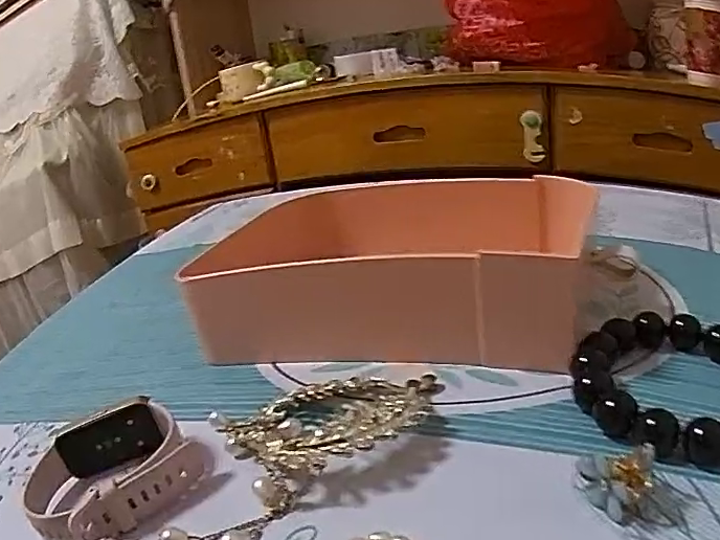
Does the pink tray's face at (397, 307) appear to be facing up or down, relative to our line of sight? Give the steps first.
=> Normal (right, down, forward): [-0.37, 0.39, -0.84]
Result: Down.
